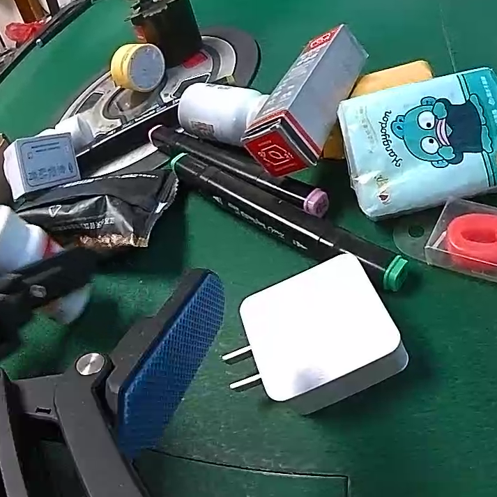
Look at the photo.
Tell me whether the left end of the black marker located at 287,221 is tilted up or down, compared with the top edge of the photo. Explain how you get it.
Ends: left 170,161; right 407,275
Result: up
